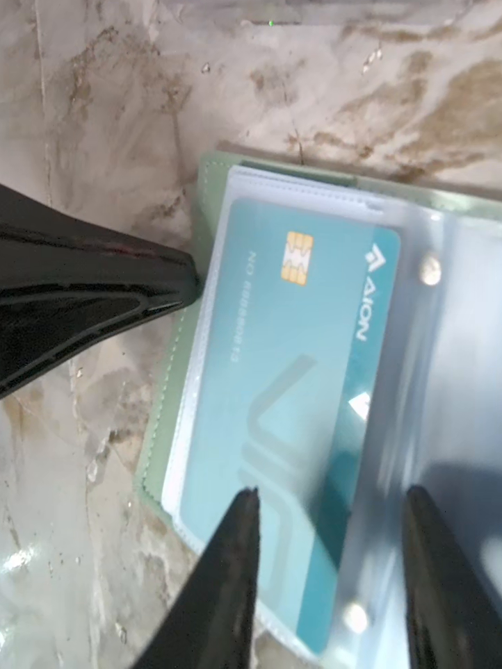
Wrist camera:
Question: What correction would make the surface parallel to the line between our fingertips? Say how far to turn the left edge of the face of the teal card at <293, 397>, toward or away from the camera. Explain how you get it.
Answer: Normal (right, down, forward): [-0.73, 0.05, -0.69]
Line between the fingertips: [0.99, 0.01, -0.16]
Result: Turn it toward the camera by 37 degrees.

